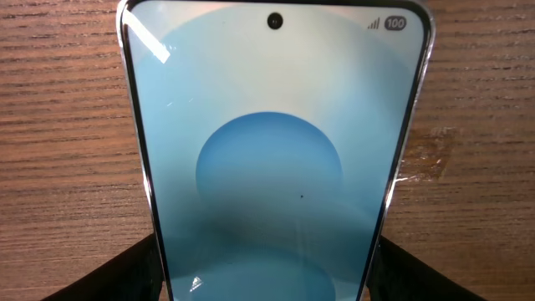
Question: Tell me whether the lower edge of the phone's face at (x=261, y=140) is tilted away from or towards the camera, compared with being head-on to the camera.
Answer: away

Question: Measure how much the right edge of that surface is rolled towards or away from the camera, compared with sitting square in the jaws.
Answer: 0°

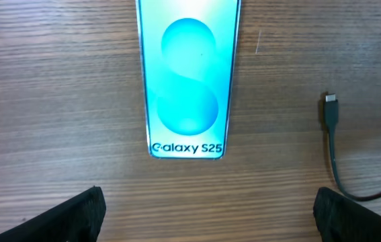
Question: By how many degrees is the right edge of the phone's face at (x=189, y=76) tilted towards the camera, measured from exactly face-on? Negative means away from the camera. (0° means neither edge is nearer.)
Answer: 3

